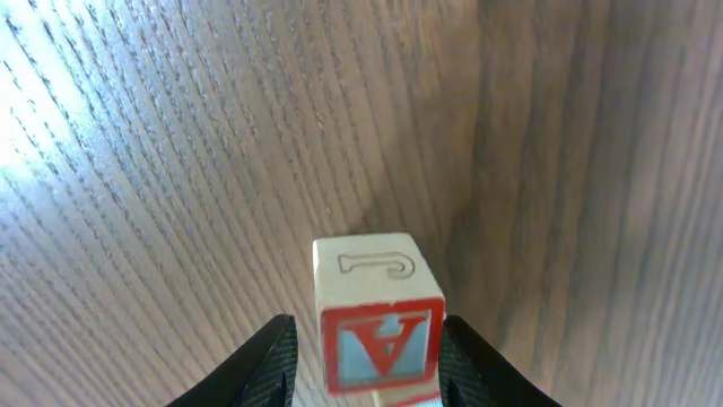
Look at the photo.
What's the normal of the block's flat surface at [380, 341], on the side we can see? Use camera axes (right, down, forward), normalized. [0.13, 0.25, -0.96]
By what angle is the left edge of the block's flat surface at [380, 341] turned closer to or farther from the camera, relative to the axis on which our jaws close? Closer to the camera by 8 deg
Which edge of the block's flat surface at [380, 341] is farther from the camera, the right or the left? The right edge
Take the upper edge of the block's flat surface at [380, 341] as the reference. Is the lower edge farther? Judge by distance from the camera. Yes
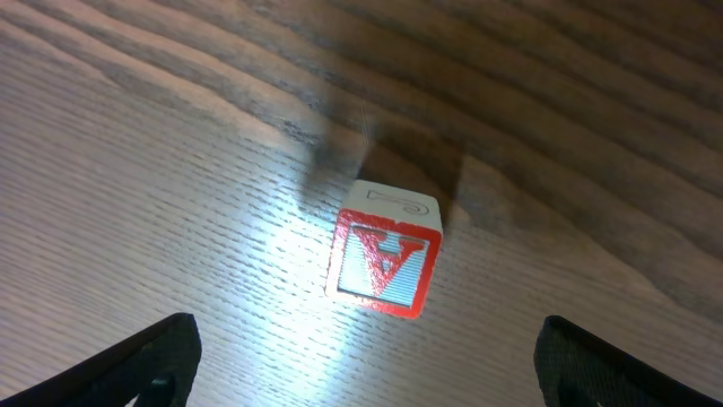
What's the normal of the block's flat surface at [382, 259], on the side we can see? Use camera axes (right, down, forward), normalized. [-0.13, 0.32, -0.94]
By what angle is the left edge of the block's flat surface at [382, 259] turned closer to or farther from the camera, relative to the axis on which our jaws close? Farther from the camera by 7 deg
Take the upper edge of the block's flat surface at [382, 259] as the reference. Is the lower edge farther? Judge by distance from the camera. Yes
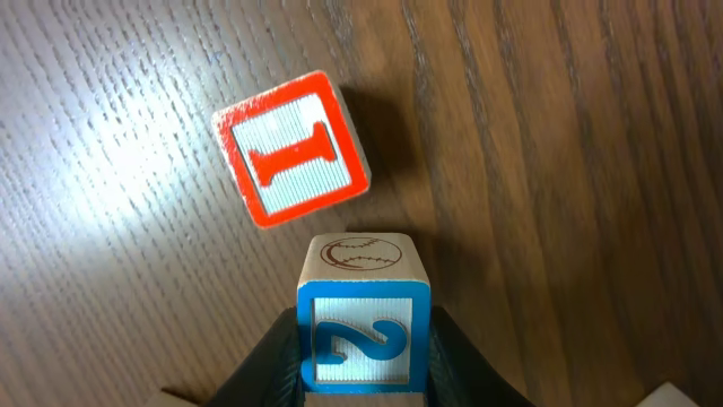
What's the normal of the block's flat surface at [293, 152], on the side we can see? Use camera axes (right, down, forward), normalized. [-0.02, 0.20, -0.98]
